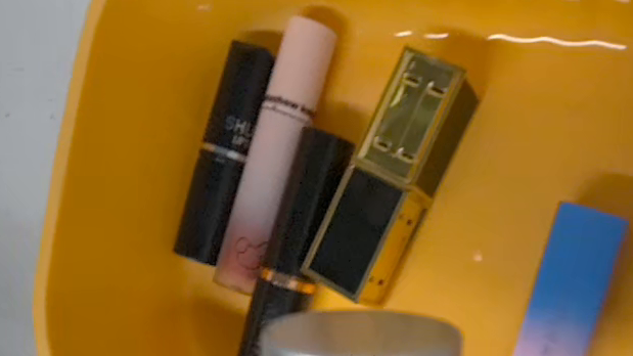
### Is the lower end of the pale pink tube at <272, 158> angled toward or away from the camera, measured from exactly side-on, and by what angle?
toward the camera by 4 degrees

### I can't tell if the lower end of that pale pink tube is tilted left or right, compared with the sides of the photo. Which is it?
left

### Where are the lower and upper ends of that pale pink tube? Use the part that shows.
<231, 288> and <314, 20>

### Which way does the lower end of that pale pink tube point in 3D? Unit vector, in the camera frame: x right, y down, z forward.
(-0.33, 0.94, -0.06)

